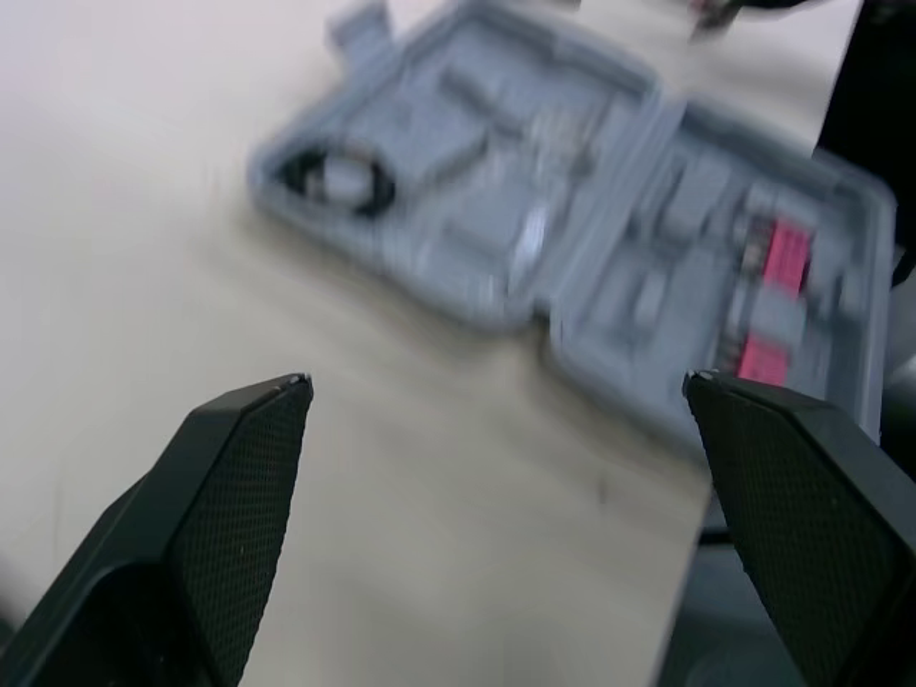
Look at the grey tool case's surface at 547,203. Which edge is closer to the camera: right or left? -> the left edge
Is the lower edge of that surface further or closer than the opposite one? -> closer
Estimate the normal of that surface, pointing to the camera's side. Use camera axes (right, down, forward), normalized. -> x=0.17, y=-0.54, z=-0.83
